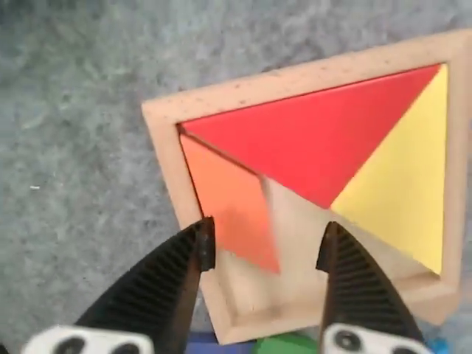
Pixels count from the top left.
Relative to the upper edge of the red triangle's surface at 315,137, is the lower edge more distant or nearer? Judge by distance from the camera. more distant
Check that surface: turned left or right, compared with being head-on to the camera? right
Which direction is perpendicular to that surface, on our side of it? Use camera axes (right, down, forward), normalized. x=0.11, y=0.36, z=-0.93
